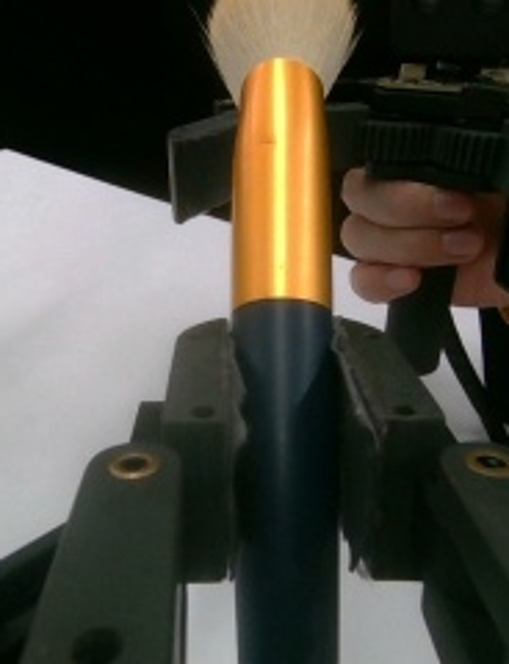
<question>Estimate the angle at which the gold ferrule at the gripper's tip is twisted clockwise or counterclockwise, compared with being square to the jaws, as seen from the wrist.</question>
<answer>CW by 2°</answer>
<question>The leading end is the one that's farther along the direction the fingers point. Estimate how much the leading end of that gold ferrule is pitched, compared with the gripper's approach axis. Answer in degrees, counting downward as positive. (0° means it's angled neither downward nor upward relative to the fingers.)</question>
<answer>-55</answer>
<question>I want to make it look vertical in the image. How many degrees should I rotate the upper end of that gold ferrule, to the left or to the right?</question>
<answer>0°</answer>
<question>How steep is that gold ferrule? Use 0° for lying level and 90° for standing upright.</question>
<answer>41°</answer>
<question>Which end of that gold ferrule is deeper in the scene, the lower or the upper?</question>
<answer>upper</answer>
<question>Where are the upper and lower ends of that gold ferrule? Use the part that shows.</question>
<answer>(282, 59) and (283, 305)</answer>
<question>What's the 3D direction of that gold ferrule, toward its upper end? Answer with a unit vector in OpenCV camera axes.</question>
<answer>(0.01, -0.95, 0.31)</answer>
